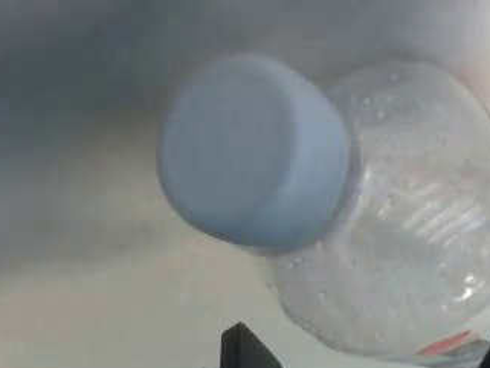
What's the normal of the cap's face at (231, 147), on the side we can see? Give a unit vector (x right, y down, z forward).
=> x=-0.42, y=0.03, z=-0.91
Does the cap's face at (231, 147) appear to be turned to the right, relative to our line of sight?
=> No.
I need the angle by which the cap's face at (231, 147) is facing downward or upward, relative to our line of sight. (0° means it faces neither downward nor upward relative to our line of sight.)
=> 0 degrees.
